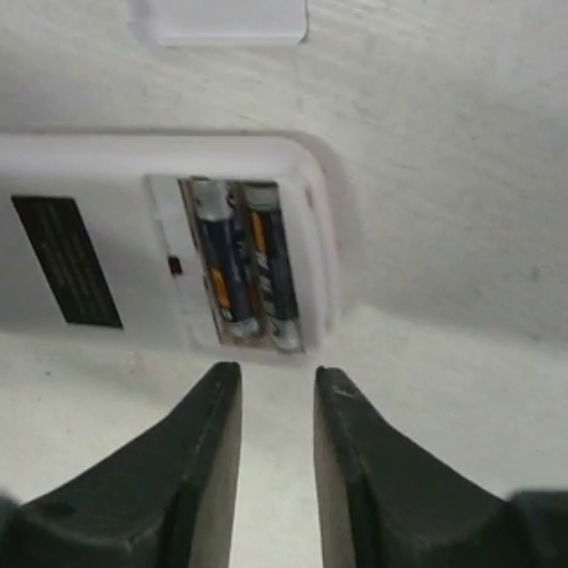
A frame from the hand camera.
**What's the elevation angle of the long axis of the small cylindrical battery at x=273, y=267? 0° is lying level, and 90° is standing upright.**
1 deg

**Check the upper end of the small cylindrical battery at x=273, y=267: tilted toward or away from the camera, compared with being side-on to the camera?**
toward

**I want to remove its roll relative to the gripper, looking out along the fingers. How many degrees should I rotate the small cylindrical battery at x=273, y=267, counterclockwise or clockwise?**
turn it clockwise by 8 deg

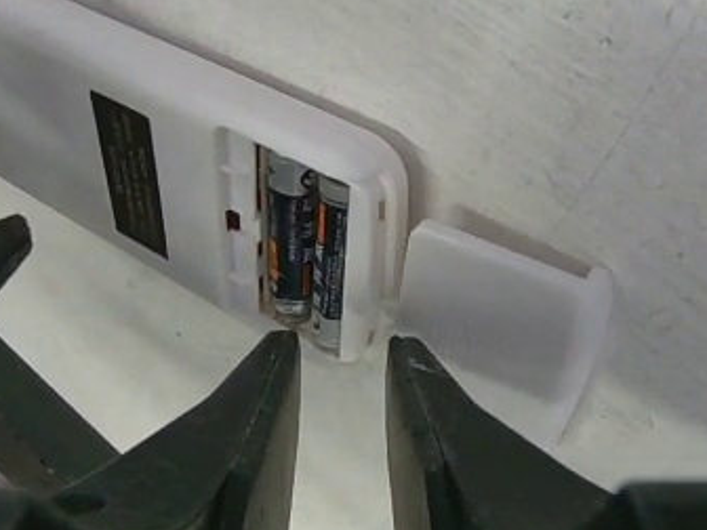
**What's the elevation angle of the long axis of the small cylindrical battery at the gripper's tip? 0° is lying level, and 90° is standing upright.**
1 deg

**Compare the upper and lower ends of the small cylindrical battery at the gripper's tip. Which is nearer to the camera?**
upper

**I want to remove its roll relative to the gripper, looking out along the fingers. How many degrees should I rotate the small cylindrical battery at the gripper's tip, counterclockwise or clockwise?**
turn it counterclockwise by 3 deg

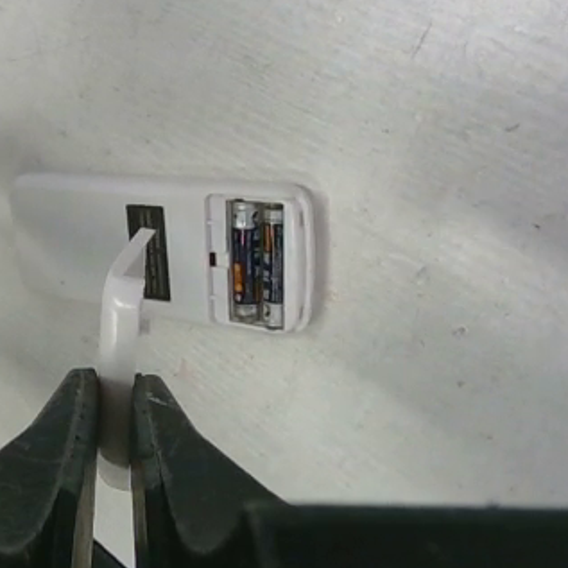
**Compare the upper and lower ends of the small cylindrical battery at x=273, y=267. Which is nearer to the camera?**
upper

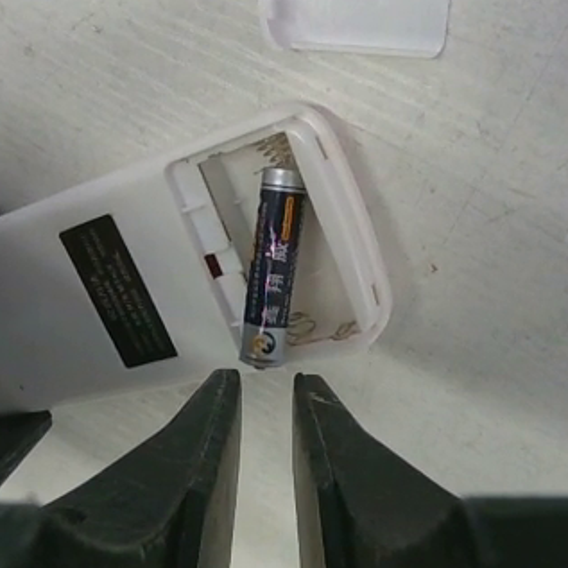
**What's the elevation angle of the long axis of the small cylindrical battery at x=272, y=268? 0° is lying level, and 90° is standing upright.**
12 deg

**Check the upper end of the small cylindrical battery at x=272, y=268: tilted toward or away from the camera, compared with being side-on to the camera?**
toward

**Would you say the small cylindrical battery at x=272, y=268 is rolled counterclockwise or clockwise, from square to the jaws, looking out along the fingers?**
clockwise

